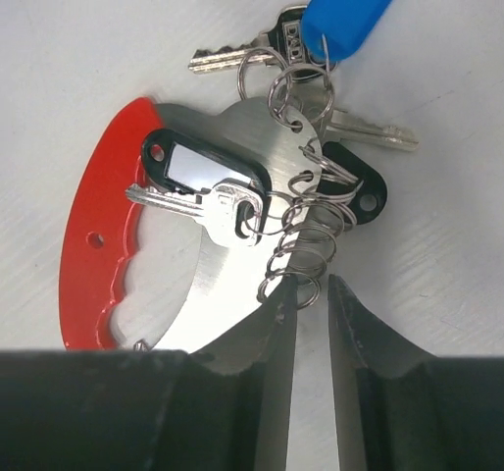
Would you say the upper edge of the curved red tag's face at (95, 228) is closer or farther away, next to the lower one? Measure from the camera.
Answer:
Closer.
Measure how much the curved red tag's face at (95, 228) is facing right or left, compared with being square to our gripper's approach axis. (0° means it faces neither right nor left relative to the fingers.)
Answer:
4° left.
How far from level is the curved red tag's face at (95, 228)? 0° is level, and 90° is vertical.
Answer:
1°.
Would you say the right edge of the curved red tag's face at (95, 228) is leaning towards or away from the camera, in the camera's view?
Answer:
Towards the camera.
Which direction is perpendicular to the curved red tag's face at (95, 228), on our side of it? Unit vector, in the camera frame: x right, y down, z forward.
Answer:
(-0.21, 0.19, -0.96)
